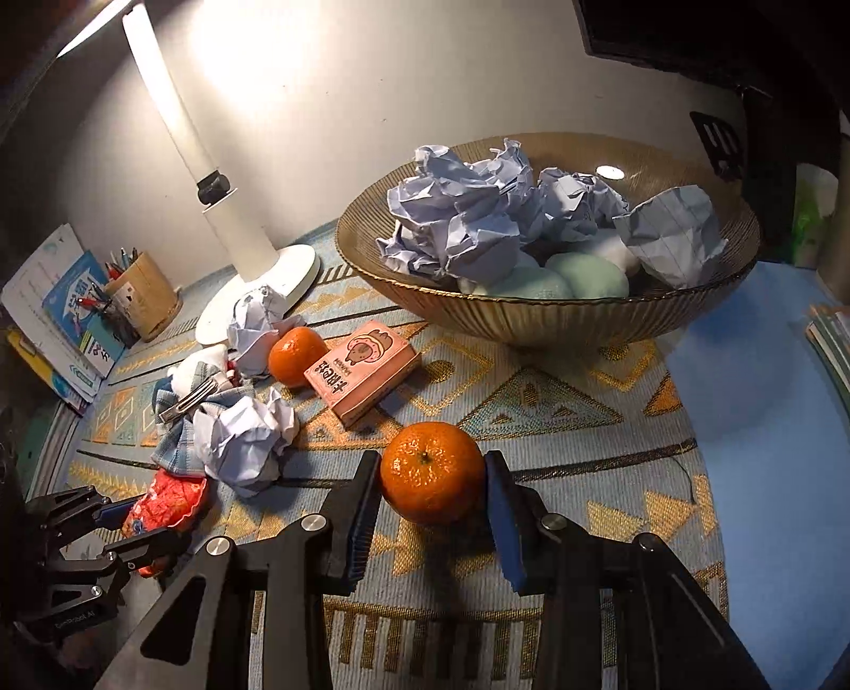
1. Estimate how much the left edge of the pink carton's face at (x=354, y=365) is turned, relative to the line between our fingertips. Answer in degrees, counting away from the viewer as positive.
15
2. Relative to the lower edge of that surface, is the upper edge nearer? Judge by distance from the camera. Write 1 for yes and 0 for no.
0
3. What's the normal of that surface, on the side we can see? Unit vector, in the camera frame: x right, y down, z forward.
(-0.26, -0.67, -0.69)
